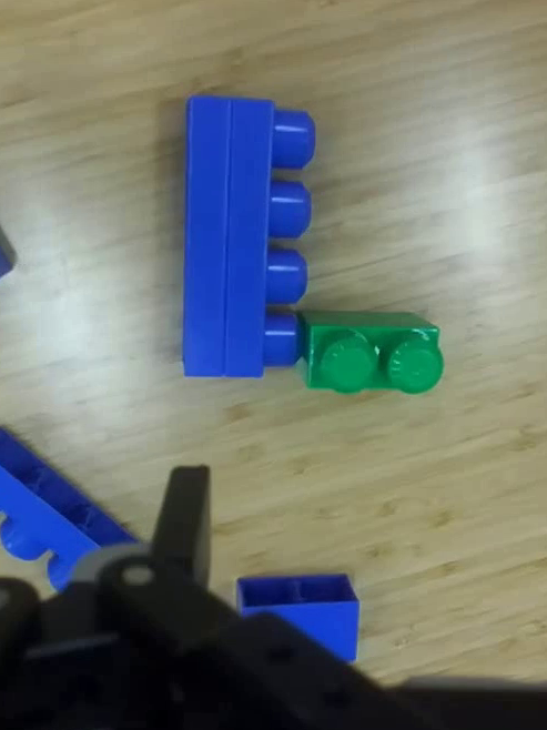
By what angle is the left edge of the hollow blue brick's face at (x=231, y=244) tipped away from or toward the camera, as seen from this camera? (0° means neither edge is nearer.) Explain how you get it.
Normal (right, down, forward): (0.14, 0.25, -0.96)
Result: toward the camera by 5°
